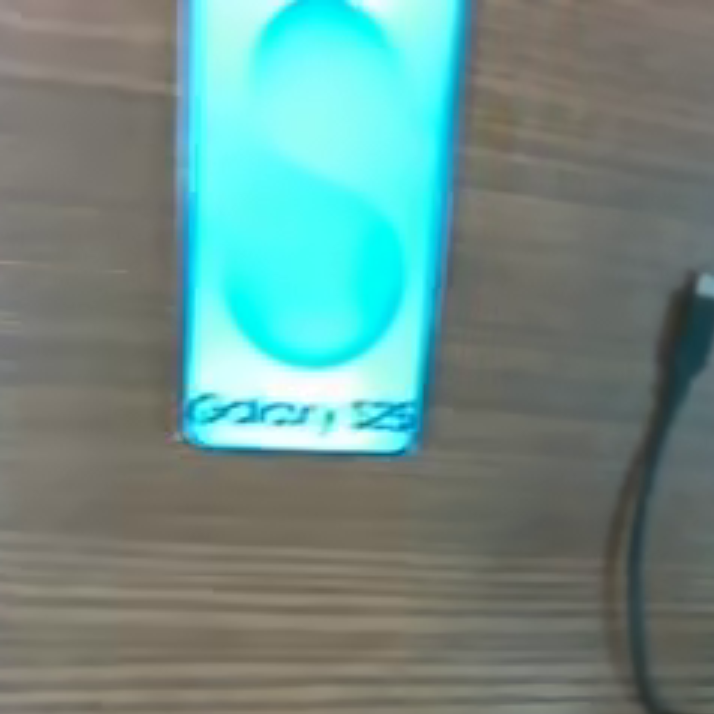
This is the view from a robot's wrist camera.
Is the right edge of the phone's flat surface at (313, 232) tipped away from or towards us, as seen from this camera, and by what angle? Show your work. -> Normal (right, down, forward): [0.13, 0.18, -0.97]
Result: Away by 5°
